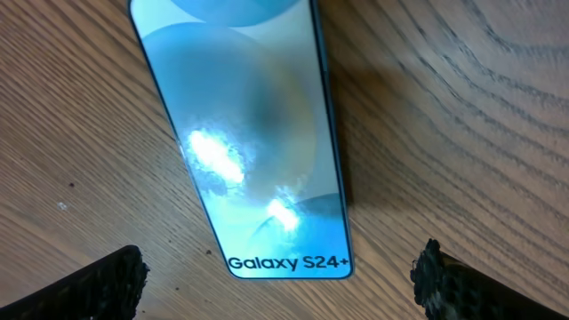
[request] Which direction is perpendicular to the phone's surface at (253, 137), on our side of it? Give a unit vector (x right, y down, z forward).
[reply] x=-0.18, y=0.44, z=-0.88
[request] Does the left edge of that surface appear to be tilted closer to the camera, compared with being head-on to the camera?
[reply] No
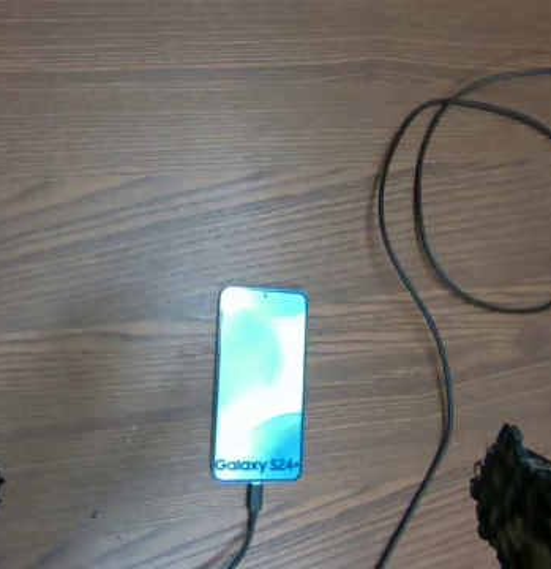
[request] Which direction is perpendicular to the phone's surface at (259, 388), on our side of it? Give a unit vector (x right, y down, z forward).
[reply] x=0.23, y=-0.07, z=-0.97
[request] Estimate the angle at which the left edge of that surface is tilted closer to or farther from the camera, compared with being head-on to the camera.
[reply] Closer to the camera by 12°
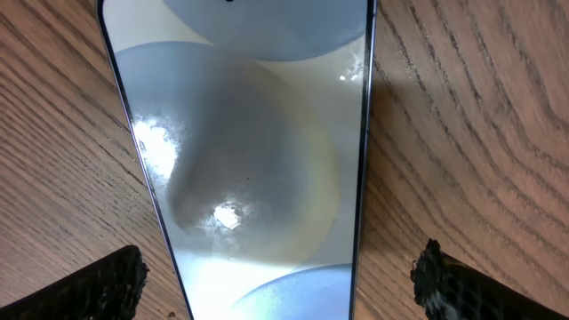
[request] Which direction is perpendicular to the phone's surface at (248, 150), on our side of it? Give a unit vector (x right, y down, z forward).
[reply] x=-0.06, y=0.41, z=-0.91
